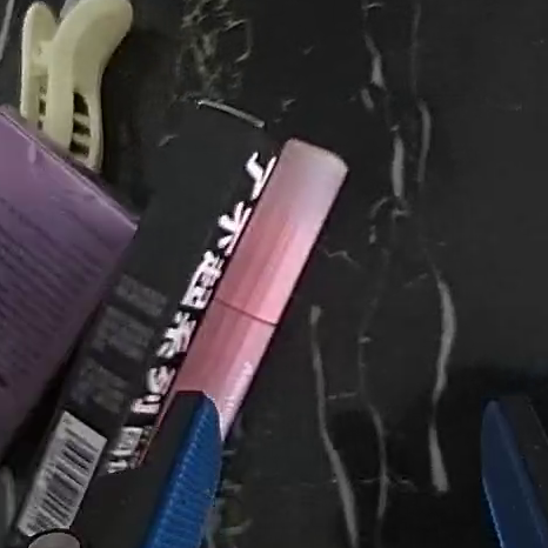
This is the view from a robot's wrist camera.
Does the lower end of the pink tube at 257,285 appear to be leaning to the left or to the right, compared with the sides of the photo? to the left
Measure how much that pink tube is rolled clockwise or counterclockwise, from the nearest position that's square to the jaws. 25 deg clockwise
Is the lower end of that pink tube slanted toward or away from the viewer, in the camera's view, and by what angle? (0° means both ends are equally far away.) 0 deg
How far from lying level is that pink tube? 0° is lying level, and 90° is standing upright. 0 deg
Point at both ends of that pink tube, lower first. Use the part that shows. 196,422 and 319,148
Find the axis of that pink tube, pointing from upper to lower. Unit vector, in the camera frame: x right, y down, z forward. [-0.41, 0.91, -0.03]
